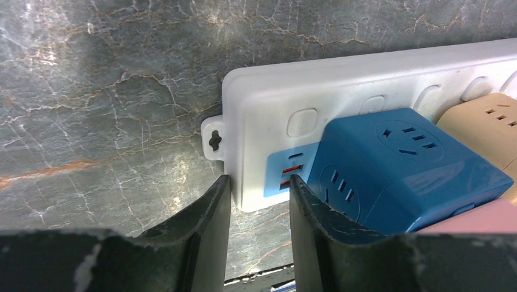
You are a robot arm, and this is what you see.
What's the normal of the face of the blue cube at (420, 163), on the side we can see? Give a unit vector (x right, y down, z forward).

[0.08, -0.75, -0.65]

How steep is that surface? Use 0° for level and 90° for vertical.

89 degrees.

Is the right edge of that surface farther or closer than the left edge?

Farther.

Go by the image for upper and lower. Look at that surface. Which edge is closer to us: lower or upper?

Lower.

